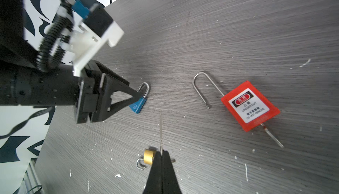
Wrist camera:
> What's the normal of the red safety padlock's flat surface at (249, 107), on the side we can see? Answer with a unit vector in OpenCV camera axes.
[-0.52, -0.27, -0.81]
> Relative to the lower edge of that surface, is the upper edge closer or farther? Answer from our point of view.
farther
